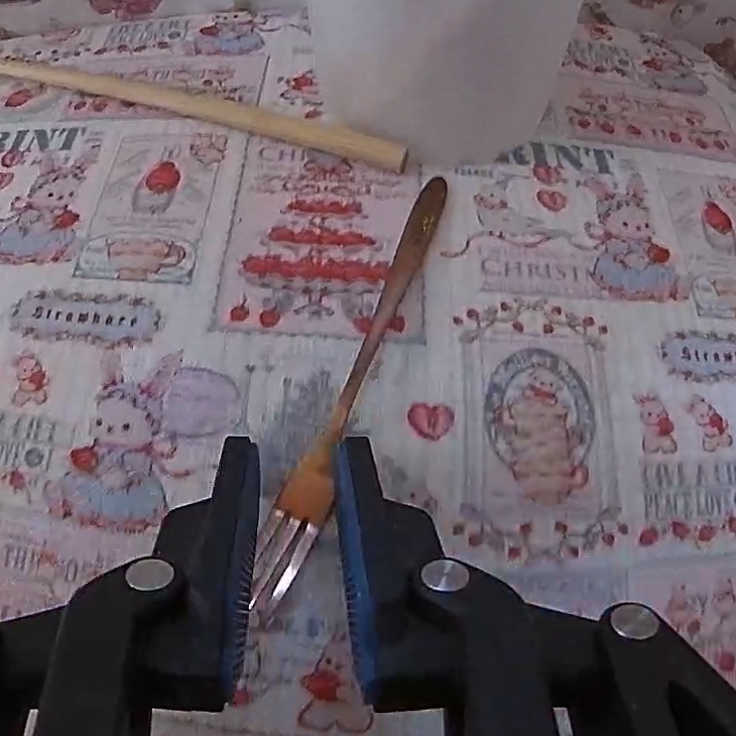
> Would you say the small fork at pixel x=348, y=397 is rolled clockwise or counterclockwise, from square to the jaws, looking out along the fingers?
CW
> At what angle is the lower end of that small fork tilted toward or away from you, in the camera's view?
Toward by 27 deg
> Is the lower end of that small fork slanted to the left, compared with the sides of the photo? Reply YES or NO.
YES
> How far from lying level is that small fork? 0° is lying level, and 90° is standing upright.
2 deg
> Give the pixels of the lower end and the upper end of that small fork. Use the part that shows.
x=248, y=613 and x=440, y=177
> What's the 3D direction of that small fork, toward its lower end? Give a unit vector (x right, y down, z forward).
[-0.35, 0.83, -0.44]
